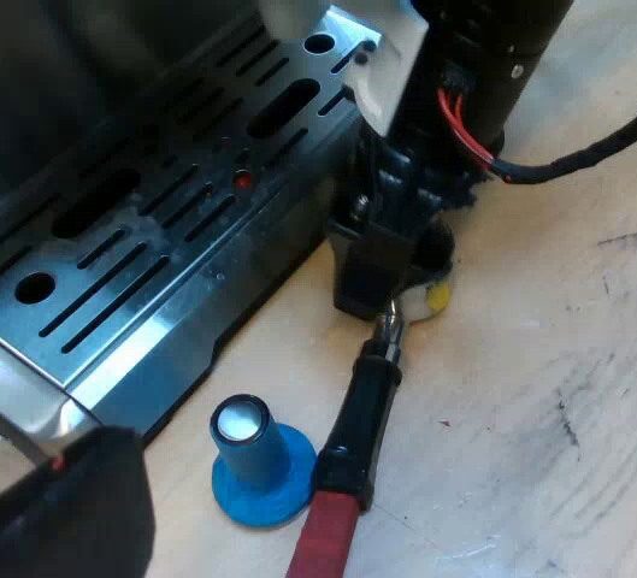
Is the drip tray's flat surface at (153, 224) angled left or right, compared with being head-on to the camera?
left
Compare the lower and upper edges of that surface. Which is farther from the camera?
upper
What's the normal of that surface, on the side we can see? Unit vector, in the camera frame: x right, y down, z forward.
(-0.10, -0.57, -0.82)
